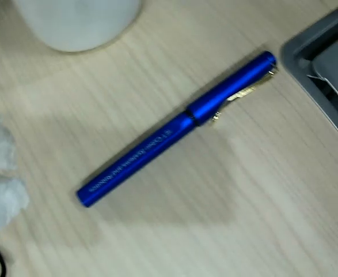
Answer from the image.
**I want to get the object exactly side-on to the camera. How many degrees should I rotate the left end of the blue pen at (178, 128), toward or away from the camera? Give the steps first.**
Ends: left (80, 201); right (275, 57)
Axis, right to left (right, down, forward): x=-0.79, y=0.59, z=-0.14
Result: turn it 12 degrees away from the camera

